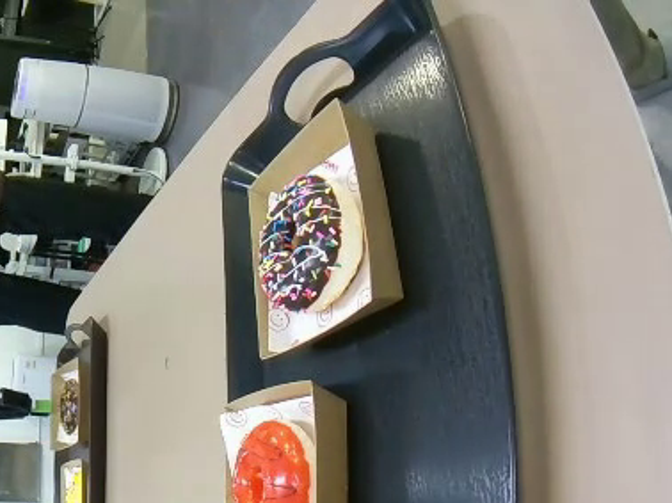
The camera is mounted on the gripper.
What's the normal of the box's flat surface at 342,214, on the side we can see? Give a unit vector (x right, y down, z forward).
(-0.73, -0.21, -0.65)
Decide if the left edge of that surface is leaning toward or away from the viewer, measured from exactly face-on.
Away.
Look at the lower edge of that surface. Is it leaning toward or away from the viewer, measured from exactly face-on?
Toward.
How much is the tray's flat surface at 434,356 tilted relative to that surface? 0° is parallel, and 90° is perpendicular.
7 degrees.
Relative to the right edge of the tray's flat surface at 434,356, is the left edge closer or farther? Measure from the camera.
Farther.
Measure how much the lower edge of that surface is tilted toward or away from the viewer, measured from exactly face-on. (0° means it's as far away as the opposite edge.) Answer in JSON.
{"direction": "toward", "degrees": 9}
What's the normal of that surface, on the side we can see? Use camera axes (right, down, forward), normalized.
(-0.81, -0.17, -0.57)
